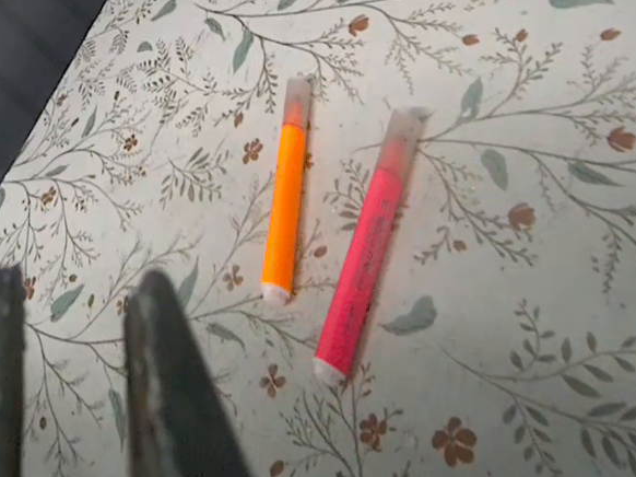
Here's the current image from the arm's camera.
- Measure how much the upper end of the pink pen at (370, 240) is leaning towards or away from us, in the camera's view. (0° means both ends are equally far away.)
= 19 degrees away.
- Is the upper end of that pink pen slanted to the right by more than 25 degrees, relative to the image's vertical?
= No.
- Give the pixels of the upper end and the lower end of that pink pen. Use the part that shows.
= (411, 108) and (327, 383)
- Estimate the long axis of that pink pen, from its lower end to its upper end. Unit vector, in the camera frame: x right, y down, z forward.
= x=0.38, y=-0.88, z=0.29
